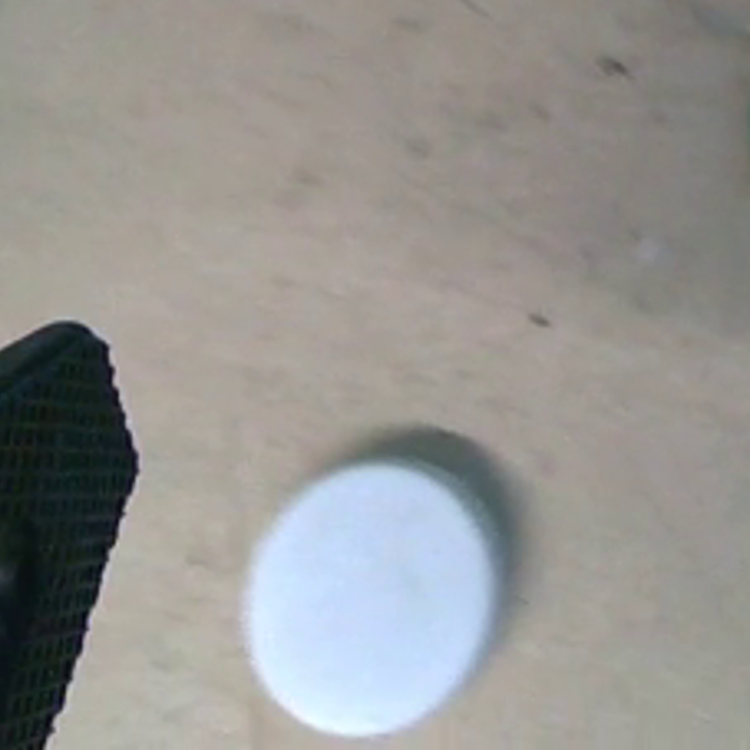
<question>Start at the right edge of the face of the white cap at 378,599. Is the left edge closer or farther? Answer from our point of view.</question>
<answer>farther</answer>
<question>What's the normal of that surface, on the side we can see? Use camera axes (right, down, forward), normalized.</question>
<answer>(-0.26, -0.07, -0.96)</answer>
